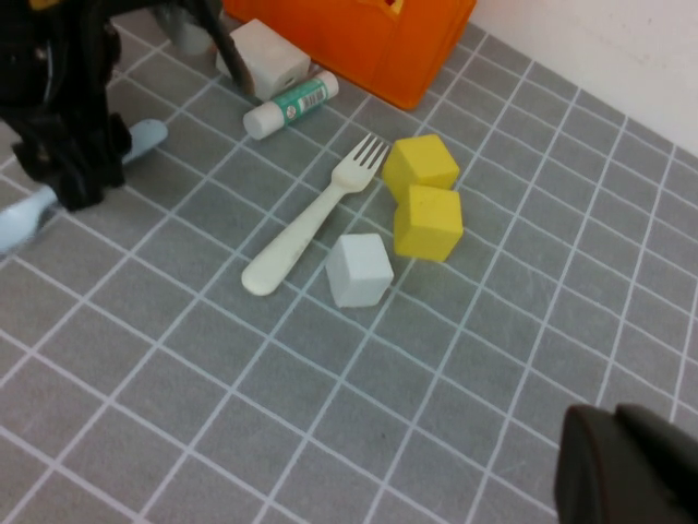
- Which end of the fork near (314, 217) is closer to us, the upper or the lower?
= lower
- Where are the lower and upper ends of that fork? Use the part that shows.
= (249, 291) and (380, 141)
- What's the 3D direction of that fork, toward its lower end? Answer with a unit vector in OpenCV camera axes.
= x=-0.47, y=0.62, z=-0.63
